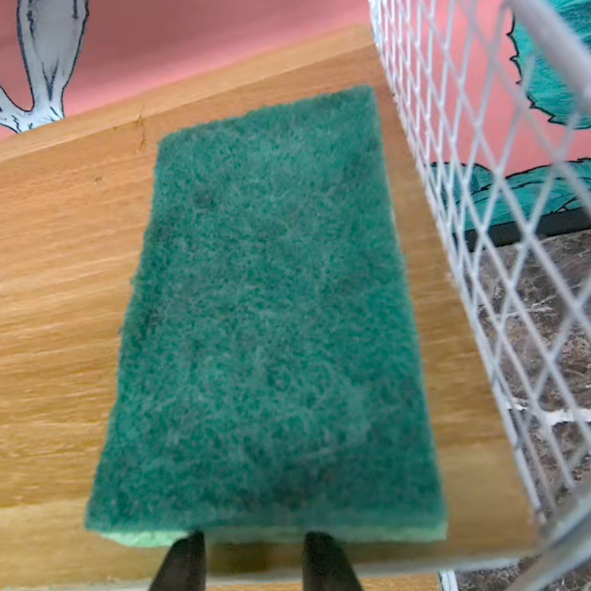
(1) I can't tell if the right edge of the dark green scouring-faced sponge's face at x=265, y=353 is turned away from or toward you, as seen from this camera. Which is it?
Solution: toward me
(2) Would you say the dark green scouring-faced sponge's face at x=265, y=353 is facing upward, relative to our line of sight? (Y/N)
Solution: Y
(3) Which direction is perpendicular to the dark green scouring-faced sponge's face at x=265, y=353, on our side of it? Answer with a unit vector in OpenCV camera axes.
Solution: (-0.20, -0.57, -0.80)
